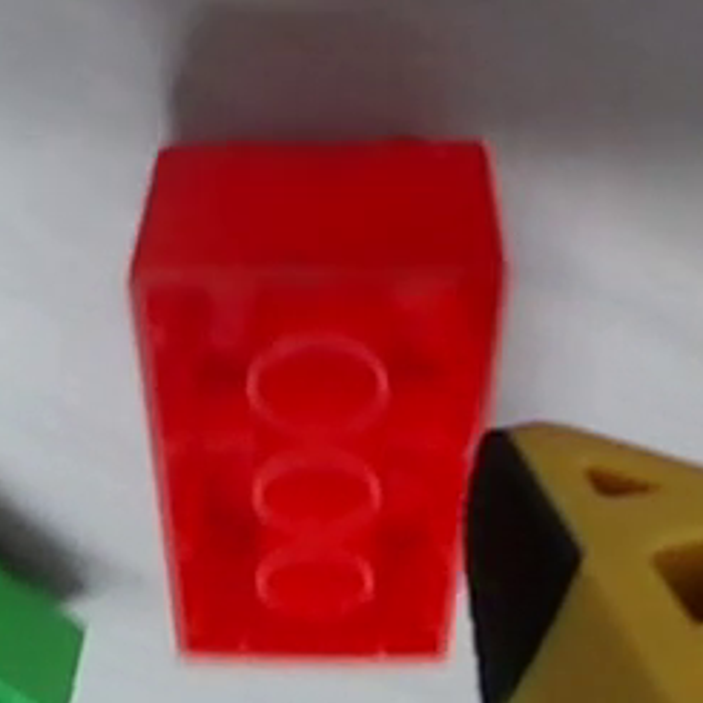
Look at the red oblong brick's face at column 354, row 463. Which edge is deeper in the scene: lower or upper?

the lower edge

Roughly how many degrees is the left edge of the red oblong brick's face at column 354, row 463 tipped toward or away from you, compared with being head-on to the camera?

0°

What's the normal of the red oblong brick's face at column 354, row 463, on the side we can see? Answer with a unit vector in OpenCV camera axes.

x=0.01, y=0.70, z=-0.72

